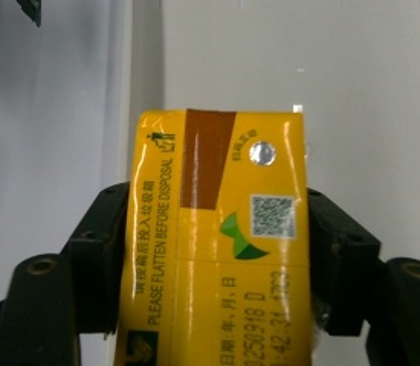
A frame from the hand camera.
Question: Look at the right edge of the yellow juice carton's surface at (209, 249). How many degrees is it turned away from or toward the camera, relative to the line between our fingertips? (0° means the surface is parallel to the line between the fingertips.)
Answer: toward the camera by 1 degree

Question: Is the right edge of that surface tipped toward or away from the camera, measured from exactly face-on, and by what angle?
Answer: away from the camera by 5 degrees

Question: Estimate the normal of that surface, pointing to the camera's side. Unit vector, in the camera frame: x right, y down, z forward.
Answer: (0.09, -0.25, -0.96)

